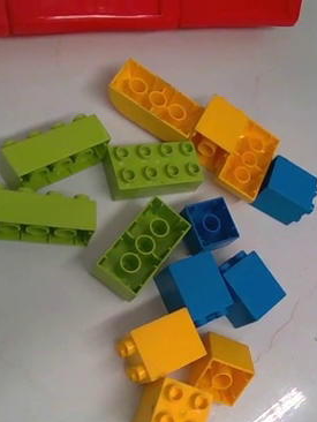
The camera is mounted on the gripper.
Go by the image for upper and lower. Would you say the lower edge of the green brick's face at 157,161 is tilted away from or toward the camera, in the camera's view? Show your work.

Normal (right, down, forward): (0.28, -0.42, -0.86)
Result: Toward the camera

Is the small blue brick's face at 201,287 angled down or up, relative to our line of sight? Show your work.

Normal (right, down, forward): (0.29, -0.39, -0.87)
Result: Up

